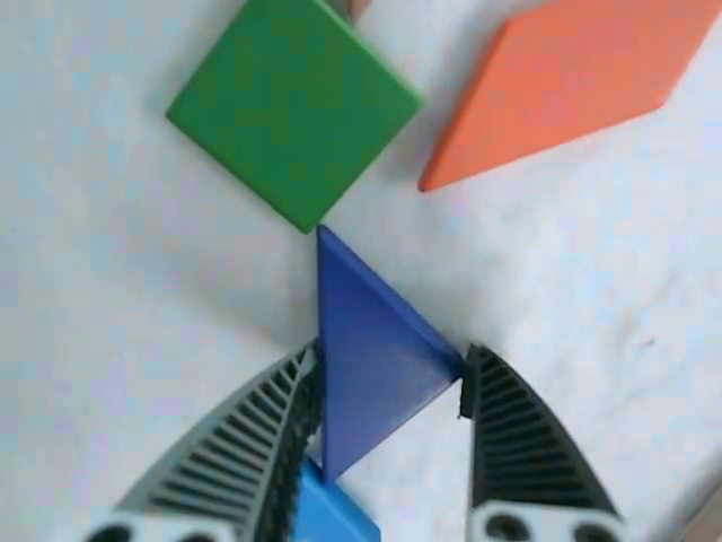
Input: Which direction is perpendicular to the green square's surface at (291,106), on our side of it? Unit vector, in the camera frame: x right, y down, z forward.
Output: [0.02, 0.36, -0.93]
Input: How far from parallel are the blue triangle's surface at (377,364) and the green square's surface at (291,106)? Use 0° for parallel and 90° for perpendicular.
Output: 4°
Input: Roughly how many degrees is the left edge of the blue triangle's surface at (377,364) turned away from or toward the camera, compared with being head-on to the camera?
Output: toward the camera by 1°
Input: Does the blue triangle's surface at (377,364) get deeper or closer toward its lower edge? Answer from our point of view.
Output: deeper
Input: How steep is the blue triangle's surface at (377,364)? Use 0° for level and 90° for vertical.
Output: 3°
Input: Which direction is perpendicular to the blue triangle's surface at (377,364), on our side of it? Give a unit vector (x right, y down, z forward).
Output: [-0.01, 0.30, -0.95]
